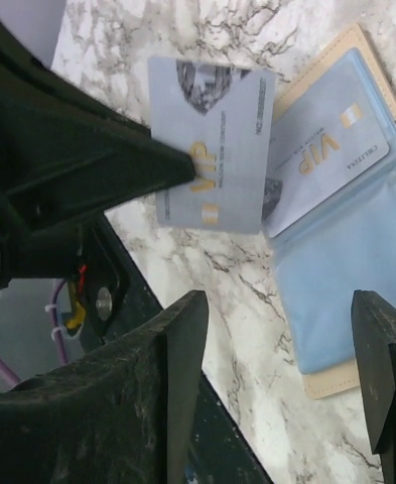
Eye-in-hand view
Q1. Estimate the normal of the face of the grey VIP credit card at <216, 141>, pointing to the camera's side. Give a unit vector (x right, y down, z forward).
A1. (-0.14, 0.58, -0.80)

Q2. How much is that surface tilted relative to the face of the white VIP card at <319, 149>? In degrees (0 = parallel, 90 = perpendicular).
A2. 57 deg

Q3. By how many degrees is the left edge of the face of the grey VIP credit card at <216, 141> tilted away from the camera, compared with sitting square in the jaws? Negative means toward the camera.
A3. -2

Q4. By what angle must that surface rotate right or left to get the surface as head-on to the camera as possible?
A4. turn it 8 deg right

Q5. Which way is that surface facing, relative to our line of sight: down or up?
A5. down

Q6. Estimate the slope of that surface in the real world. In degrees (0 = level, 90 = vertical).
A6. 58 deg

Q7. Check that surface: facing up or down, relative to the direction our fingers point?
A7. up

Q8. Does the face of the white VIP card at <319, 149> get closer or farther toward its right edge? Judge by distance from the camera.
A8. closer

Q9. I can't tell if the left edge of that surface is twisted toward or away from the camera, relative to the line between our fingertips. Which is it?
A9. away from the camera

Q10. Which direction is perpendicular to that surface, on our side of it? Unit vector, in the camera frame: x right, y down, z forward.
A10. (-0.83, -0.05, -0.55)

